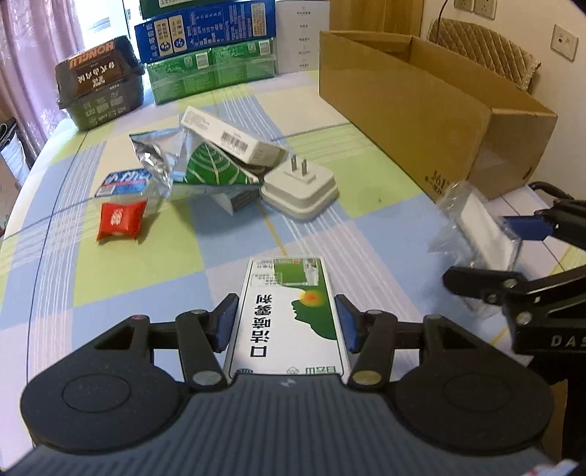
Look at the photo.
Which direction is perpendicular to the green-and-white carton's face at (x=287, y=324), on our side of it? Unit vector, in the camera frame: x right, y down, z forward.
(0.00, -0.86, -0.52)

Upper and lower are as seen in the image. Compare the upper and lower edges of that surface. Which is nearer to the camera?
lower

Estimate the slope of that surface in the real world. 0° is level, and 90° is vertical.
21°

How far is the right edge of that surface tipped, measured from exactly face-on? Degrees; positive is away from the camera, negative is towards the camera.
-1

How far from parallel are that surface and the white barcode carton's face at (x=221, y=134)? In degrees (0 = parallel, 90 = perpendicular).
65°

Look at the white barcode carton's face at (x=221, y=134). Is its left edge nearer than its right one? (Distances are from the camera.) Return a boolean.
false

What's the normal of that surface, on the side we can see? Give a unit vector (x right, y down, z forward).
(-0.38, 0.06, -0.92)

